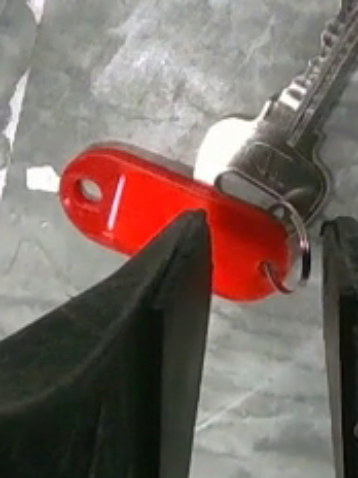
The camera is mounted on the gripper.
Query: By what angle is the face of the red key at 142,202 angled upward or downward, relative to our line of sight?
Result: Down by 26 degrees
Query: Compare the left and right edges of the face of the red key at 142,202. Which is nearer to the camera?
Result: Right
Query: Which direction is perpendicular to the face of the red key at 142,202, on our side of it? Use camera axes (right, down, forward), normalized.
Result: x=-0.39, y=0.44, z=-0.81
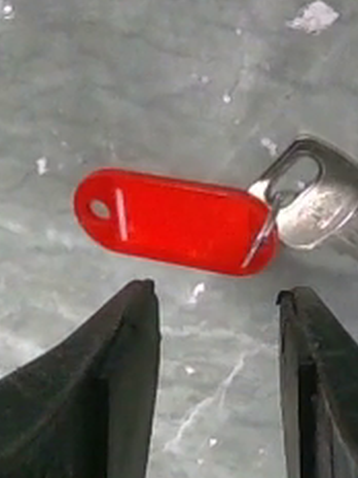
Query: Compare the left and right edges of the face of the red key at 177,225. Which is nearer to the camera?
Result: Right
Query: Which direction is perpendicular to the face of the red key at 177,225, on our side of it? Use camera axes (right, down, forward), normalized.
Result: x=-0.34, y=0.52, z=-0.79
